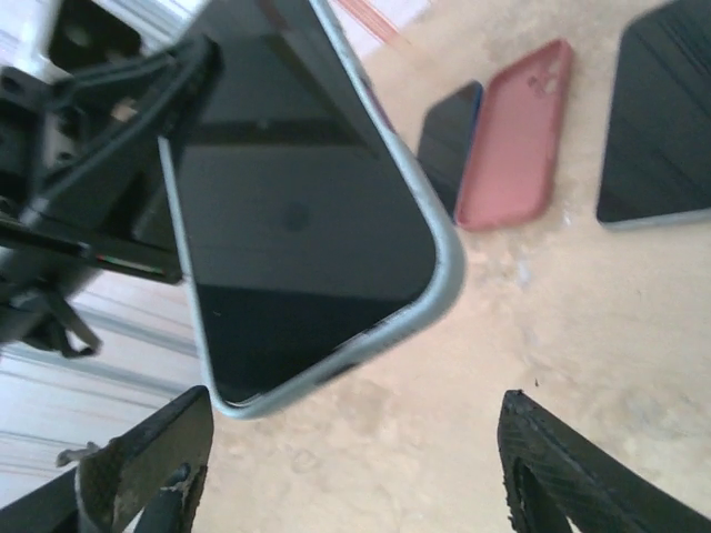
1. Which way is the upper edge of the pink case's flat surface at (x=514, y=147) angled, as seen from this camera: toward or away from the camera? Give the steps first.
Normal (right, down, forward): [-0.78, -0.38, -0.49]
Result: away
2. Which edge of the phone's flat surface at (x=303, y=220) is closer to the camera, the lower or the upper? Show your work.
Normal (right, down, forward): [-0.58, -0.21, -0.79]
Result: lower
